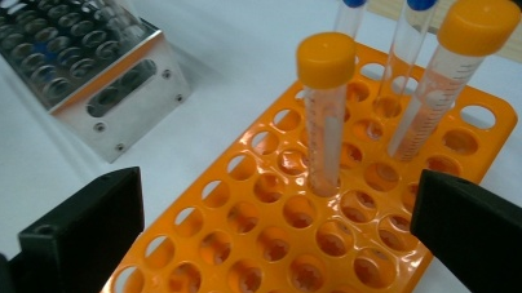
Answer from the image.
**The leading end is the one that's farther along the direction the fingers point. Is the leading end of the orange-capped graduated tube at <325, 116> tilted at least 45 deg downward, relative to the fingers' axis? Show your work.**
Ends: lower <324, 195>; upper <325, 32>
Axis, upper to lower (right, down, forward): [0.17, 0.62, 0.77]
Fingers: [-0.05, -0.28, 0.96]
Result: Yes

